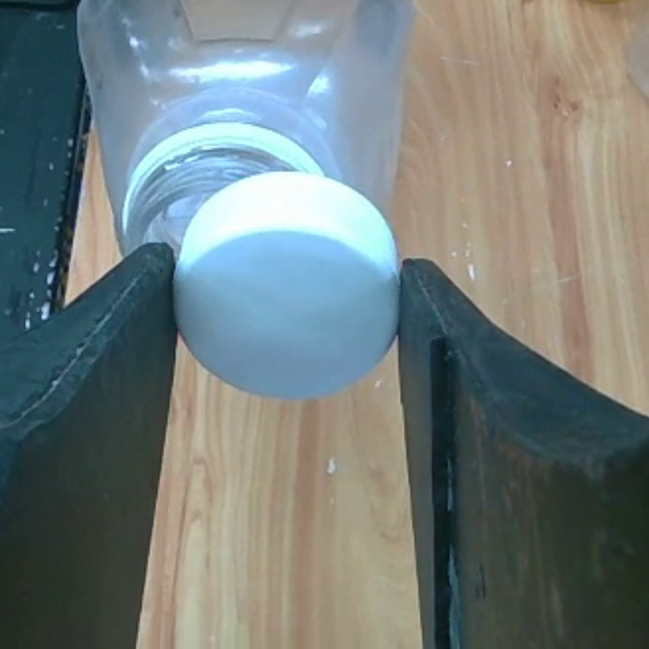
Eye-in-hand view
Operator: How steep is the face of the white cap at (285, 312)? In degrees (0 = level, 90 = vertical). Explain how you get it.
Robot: Normal (right, down, forward): (0.01, 0.58, -0.81)
Up: (0.09, -0.25, -0.96)
Result: 50°
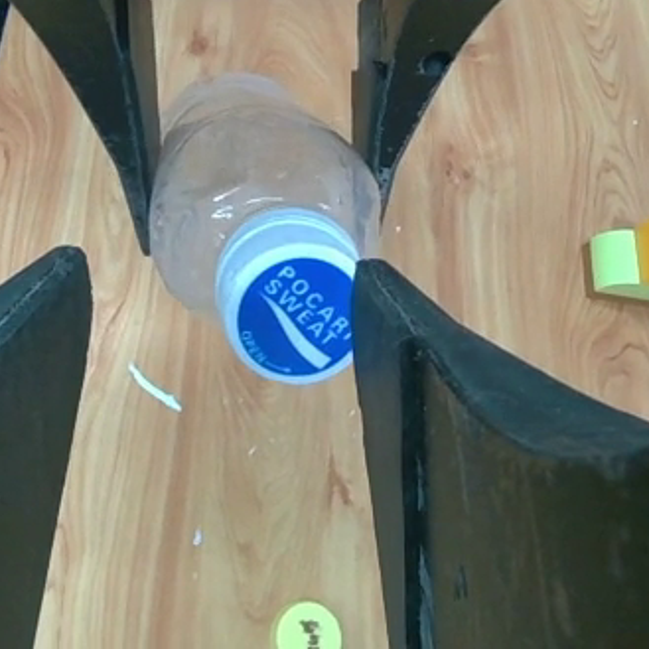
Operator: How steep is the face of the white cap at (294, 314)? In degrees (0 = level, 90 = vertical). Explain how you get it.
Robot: Normal (right, down, forward): (0.16, 0.42, -0.89)
Up: (0.23, -0.30, -0.93)
Result: 43°
